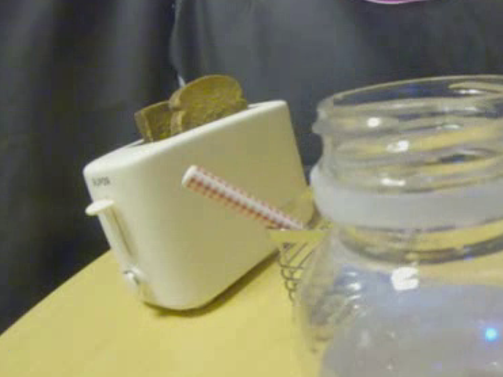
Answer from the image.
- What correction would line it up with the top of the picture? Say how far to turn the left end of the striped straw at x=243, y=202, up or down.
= turn it 27 deg down
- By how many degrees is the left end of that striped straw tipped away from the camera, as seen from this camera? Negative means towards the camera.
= -7
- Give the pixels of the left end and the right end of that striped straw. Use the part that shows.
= x=185, y=172 and x=302, y=231
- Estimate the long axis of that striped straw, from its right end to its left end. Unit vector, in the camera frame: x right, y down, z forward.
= (-0.86, -0.50, -0.11)
